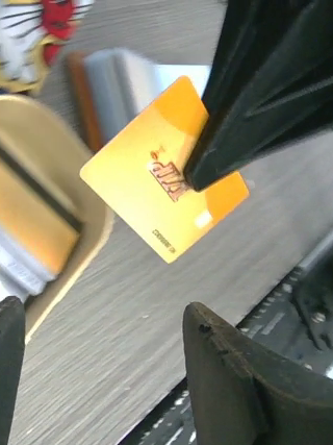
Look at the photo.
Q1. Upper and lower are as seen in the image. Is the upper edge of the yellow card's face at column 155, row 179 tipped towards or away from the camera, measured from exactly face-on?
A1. towards the camera

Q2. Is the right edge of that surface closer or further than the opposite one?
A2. further

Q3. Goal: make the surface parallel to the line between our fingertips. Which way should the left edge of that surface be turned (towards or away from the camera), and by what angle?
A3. turn it 24° away from the camera

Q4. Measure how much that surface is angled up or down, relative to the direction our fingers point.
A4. 9° up

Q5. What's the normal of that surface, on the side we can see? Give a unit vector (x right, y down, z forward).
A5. [0.50, 0.55, -0.67]

